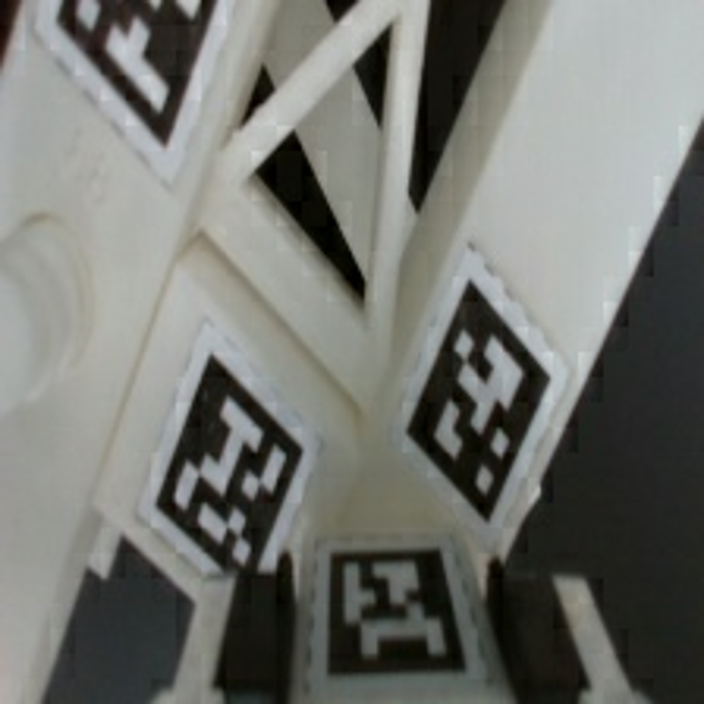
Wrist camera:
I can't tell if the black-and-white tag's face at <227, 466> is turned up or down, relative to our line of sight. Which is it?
Down
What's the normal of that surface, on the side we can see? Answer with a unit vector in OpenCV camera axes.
(0.03, 0.24, -0.97)
